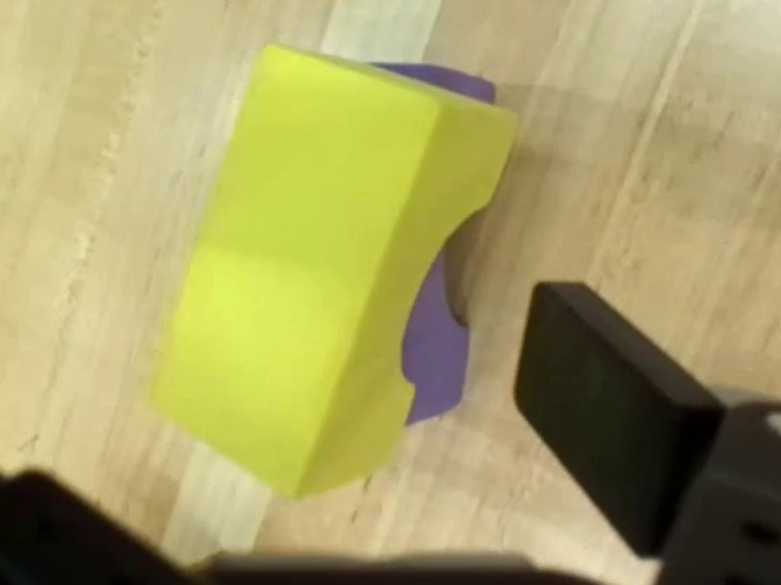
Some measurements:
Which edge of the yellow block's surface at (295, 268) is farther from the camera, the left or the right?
left

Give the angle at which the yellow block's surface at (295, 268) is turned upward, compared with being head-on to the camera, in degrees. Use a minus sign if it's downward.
-3

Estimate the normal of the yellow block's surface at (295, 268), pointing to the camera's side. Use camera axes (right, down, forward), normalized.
(-0.42, 0.06, -0.91)

